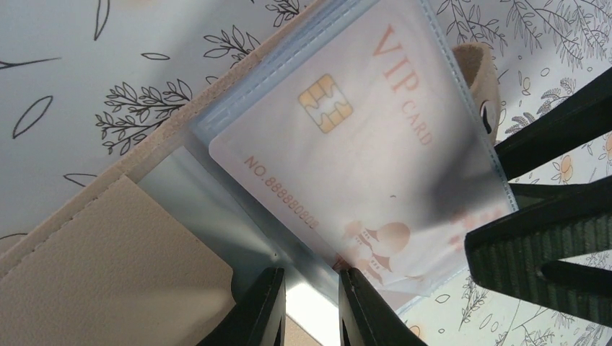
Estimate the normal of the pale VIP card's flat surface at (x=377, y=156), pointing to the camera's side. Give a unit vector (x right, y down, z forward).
[0.23, 0.42, -0.88]
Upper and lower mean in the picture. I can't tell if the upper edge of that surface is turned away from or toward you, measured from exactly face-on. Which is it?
Toward me.
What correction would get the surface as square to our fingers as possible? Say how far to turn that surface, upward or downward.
Turn it upward by 1 degree.
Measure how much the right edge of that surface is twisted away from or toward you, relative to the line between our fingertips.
Away from me by 14 degrees.
